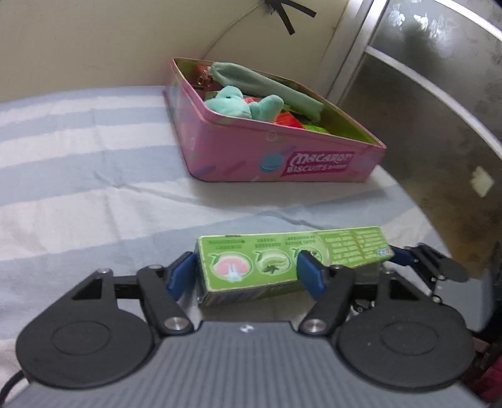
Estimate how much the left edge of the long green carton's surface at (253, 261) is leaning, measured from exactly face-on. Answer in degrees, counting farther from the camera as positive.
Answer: -21
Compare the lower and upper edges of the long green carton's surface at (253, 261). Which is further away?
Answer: the upper edge
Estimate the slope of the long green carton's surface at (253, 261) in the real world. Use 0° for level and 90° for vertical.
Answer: 8 degrees
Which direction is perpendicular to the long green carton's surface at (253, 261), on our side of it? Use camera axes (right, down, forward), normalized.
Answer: (0.32, -0.59, -0.74)
